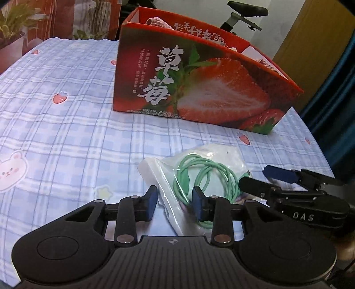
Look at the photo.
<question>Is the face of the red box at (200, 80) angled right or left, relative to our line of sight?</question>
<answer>right</answer>
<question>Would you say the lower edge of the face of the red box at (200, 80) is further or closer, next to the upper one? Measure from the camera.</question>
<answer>further</answer>
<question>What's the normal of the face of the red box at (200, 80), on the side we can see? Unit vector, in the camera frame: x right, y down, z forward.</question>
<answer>[0.12, 0.80, -0.59]</answer>
